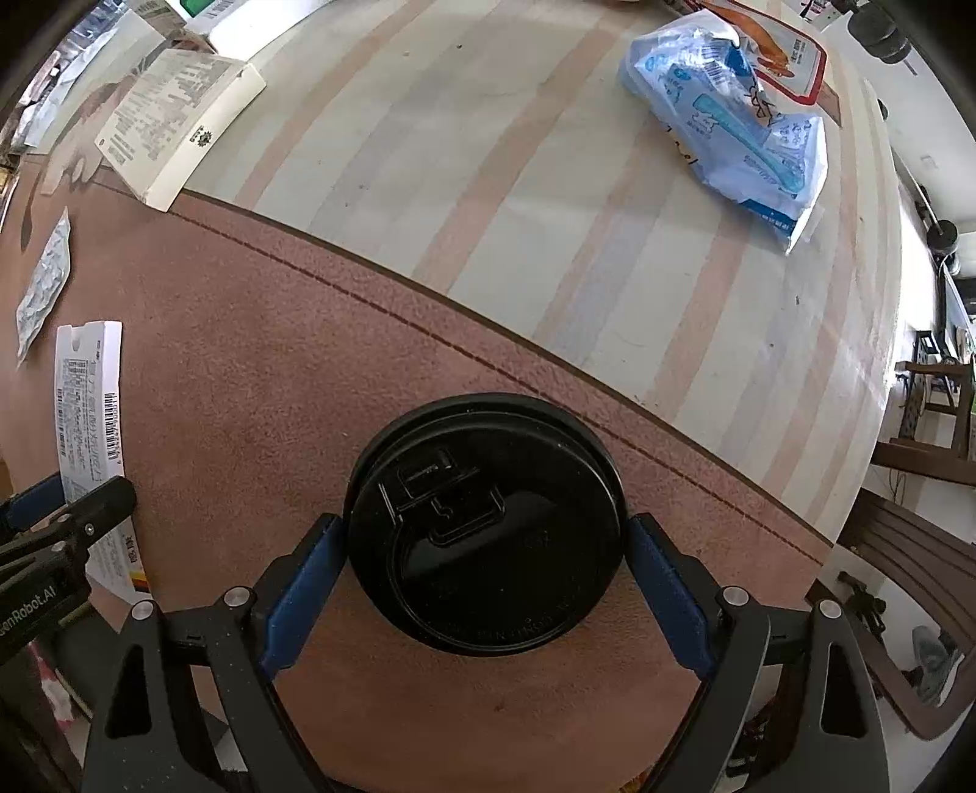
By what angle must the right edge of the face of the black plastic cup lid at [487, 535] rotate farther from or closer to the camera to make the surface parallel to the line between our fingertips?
Turn it 2° closer to the camera
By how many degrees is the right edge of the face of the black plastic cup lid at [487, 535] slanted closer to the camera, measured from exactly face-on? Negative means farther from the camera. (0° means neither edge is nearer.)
-3
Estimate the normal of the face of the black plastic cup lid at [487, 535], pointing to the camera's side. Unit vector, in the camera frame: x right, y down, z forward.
(0.05, 0.07, -1.00)
